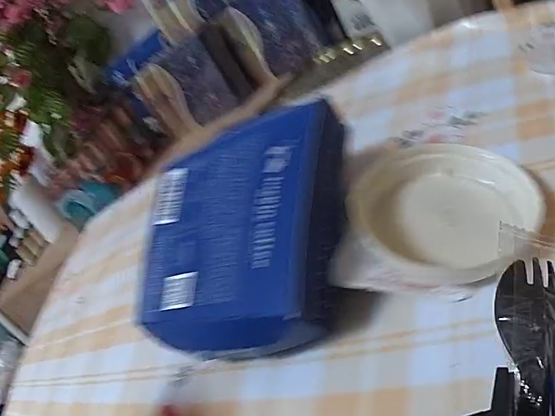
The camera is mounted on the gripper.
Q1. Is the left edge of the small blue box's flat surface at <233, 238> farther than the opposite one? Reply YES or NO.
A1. YES

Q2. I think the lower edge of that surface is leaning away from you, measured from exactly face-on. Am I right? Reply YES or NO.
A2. NO

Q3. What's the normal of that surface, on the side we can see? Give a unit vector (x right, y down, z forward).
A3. [-0.69, -0.33, -0.64]

